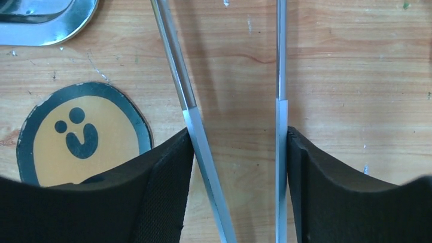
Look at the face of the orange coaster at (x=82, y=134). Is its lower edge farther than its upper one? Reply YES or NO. YES
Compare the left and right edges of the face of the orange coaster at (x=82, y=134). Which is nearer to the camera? right
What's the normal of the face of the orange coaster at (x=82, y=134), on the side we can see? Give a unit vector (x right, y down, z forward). [-0.16, 0.11, -0.98]
